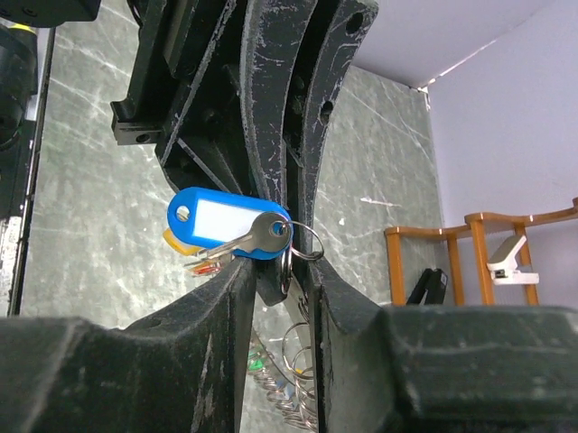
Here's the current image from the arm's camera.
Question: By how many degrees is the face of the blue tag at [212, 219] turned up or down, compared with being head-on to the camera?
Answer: down by 8°

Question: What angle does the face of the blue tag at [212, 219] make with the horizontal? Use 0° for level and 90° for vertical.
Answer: 40°

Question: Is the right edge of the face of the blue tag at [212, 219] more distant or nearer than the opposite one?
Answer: nearer

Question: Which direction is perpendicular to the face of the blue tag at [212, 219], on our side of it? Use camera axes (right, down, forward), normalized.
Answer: (-0.09, 0.13, -0.99)

